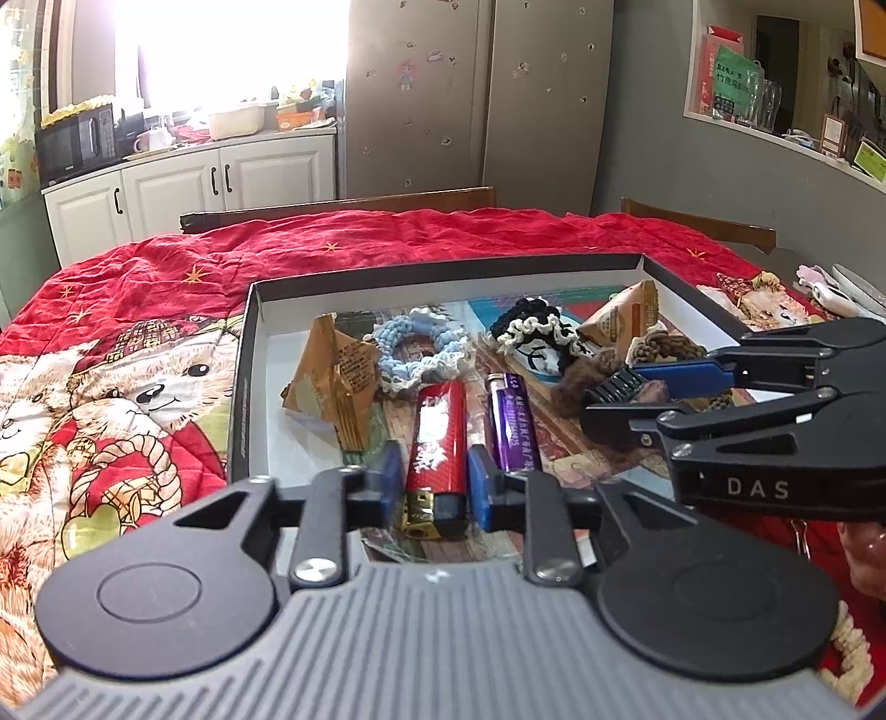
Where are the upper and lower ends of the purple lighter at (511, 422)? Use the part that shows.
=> (505, 372) and (517, 473)
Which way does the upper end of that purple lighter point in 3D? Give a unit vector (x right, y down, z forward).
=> [0.04, -0.59, 0.81]
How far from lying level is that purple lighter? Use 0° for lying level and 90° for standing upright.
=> 2°.
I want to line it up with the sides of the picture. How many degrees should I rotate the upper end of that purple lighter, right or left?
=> Turn it 7° right.
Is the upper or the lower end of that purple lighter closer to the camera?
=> Lower.
